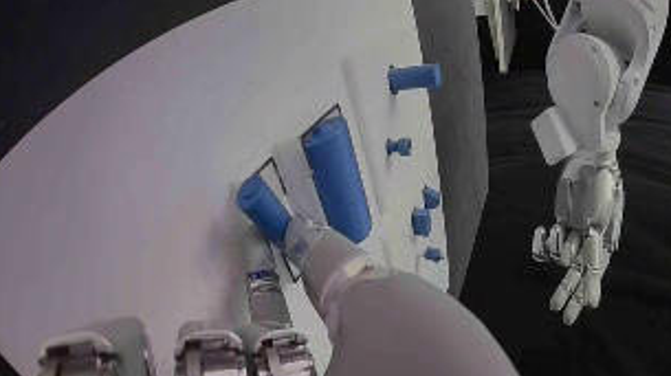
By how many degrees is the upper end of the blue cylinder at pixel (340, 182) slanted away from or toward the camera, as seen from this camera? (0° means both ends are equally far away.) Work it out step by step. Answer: Ends: upper (320, 122); lower (359, 241)
Axis, lower to upper (right, down, forward): (-0.36, -0.84, -0.40)
Result: 24° toward the camera
